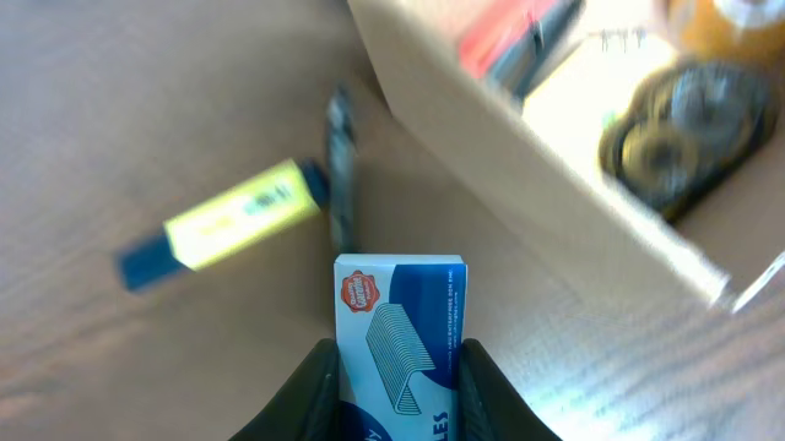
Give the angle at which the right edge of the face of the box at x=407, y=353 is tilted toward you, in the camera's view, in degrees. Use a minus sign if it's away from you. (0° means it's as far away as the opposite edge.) 6
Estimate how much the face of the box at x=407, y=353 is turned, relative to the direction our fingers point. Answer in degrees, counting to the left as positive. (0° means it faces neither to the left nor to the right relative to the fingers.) 8
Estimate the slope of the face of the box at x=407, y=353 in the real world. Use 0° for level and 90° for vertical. 13 degrees
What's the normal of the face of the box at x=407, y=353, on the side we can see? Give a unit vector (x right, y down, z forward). [-0.13, 0.01, -0.99]
